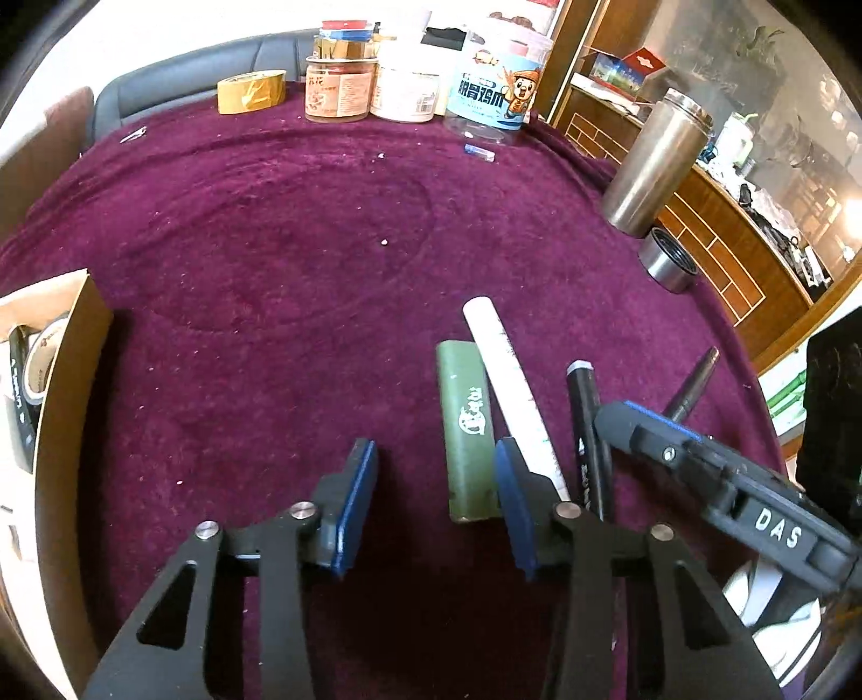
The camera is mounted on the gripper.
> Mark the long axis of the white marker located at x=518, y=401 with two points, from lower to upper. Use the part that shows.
x=559, y=504 and x=472, y=298
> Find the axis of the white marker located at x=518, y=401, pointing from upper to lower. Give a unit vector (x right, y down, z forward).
[0.28, 0.82, -0.50]
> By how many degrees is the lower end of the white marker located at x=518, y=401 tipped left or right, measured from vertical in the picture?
right by 23°
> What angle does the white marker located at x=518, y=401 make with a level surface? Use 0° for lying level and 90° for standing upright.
1°
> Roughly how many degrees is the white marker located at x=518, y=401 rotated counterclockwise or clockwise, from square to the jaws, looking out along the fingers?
counterclockwise by 22°
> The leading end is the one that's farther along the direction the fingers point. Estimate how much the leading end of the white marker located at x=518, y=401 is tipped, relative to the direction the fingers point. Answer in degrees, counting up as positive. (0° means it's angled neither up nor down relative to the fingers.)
45
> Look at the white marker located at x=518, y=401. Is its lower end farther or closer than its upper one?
closer
